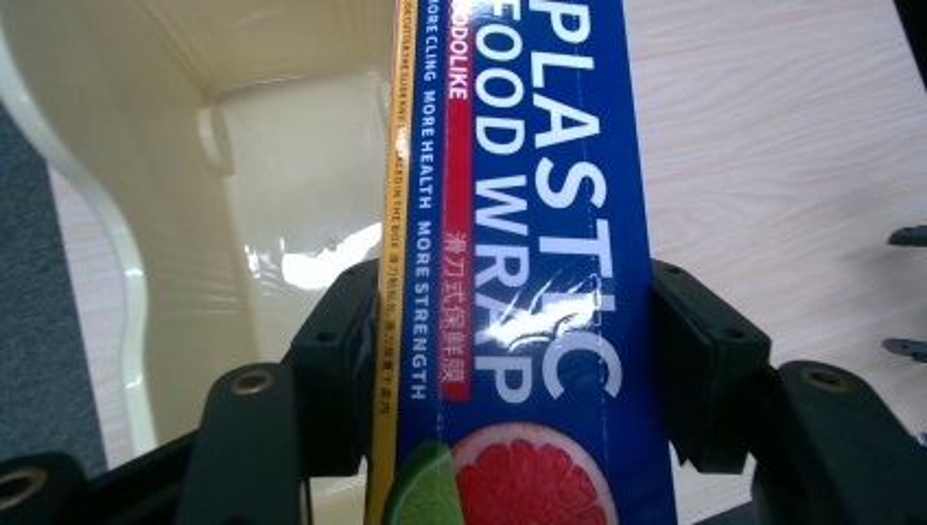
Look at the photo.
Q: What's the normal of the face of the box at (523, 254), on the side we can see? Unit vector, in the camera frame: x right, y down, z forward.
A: (0.09, -0.32, -0.94)
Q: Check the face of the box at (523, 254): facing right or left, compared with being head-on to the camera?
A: Right
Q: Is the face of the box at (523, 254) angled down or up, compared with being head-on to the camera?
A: Up
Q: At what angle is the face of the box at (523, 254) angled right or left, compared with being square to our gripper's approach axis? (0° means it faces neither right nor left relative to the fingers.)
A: Right by 6°
